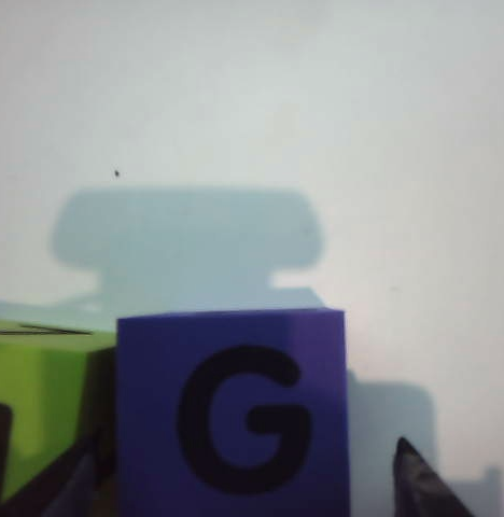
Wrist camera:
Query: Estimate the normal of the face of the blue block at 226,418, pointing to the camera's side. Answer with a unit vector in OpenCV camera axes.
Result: (-0.03, -0.06, -1.00)
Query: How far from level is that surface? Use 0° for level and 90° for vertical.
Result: 3°.
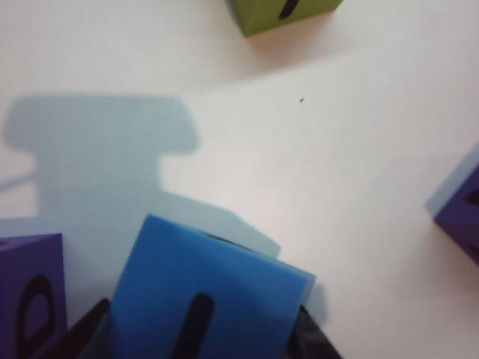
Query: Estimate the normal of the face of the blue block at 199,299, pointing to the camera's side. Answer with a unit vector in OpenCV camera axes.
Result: (-0.18, -0.20, -0.96)
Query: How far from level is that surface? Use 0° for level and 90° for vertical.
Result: 20°.
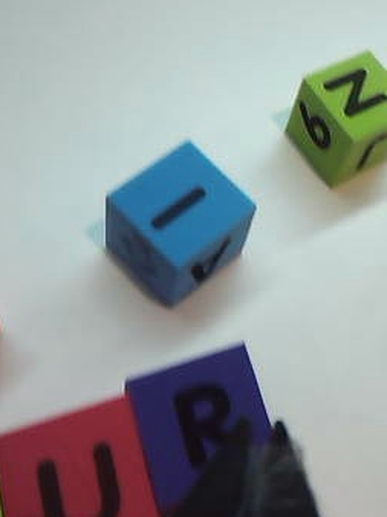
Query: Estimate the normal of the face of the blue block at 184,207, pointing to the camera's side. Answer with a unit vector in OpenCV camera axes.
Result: (0.09, -0.41, -0.91)
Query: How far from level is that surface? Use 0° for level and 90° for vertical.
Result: 1°.
